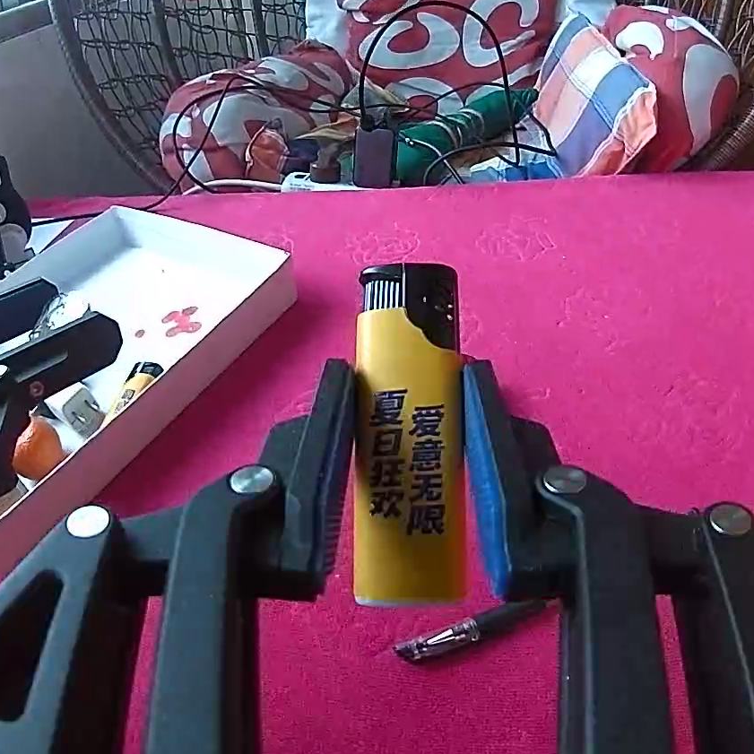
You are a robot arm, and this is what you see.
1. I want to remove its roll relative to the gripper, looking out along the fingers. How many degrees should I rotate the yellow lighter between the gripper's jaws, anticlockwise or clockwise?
Turn it anticlockwise by 2°
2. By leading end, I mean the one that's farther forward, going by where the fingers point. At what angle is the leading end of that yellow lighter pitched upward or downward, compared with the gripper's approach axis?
Up by 46°
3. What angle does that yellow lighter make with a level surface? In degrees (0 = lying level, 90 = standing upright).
29°
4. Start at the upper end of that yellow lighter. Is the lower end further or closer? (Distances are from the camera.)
Closer
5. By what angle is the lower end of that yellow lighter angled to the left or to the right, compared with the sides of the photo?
Left by 2°
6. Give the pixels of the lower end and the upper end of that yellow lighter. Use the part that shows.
(406, 606) and (415, 263)
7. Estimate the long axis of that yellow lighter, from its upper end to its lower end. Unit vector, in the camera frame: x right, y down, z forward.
[-0.05, 0.97, -0.23]
